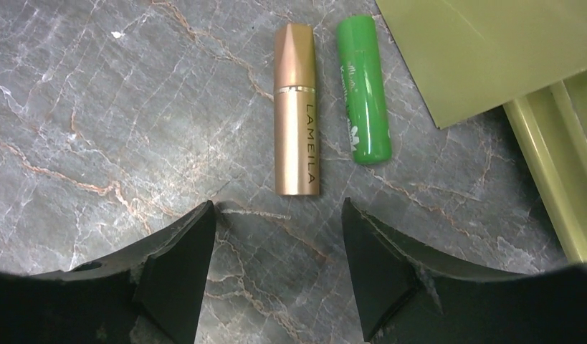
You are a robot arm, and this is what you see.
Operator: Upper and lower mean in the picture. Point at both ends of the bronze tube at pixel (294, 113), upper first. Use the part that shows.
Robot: (290, 23) and (299, 195)
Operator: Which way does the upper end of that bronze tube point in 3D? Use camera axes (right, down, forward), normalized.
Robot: x=-0.05, y=-1.00, z=0.07
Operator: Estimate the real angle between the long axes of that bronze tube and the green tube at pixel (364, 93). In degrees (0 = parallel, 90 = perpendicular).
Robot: 3°
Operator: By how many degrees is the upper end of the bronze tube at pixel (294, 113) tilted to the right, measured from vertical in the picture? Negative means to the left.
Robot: -3
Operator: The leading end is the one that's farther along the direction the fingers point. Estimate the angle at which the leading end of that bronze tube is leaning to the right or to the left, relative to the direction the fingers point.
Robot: 3° to the left
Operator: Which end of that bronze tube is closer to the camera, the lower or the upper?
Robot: the lower end
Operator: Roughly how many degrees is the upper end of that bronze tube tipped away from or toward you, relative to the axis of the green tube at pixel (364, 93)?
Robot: 0°
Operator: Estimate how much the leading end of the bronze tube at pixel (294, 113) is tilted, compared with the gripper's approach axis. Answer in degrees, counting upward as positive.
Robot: 35
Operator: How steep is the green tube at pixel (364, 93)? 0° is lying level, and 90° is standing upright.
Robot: 0°
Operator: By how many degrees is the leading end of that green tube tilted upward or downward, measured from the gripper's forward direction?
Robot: 35° upward
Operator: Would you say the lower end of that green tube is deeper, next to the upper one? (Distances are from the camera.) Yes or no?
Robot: no
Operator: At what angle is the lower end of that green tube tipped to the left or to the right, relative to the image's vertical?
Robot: 7° to the right
